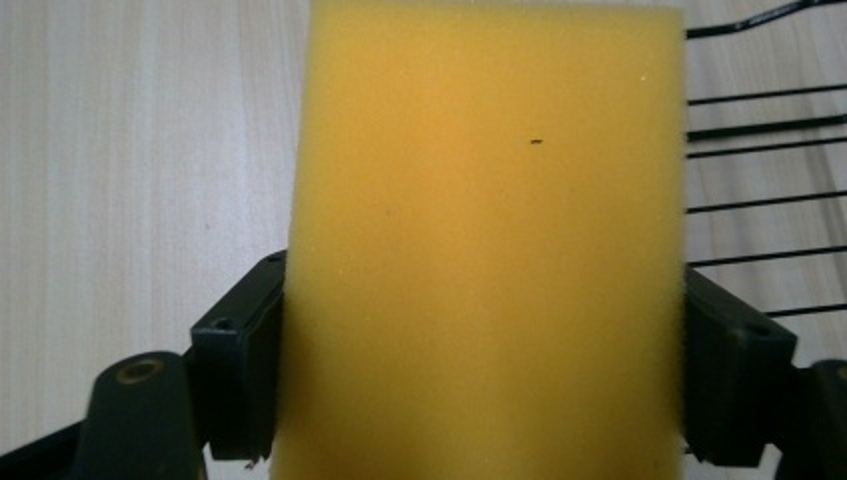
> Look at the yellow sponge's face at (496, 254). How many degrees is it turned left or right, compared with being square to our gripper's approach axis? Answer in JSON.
{"direction": "left", "degrees": 1}
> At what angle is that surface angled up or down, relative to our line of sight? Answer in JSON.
{"direction": "none", "degrees": 0}
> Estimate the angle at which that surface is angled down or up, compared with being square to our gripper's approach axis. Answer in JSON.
{"direction": "up", "degrees": 20}
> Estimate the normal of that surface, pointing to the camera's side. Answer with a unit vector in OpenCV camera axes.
x=-0.01, y=-0.04, z=-1.00
